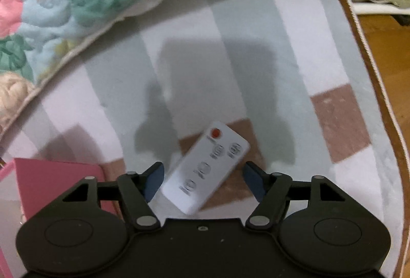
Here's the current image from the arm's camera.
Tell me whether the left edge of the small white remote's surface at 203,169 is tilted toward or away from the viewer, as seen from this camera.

Away from the viewer.

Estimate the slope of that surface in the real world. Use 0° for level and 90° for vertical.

1°.

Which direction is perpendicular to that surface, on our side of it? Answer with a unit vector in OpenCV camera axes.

(-0.15, -0.10, -0.98)

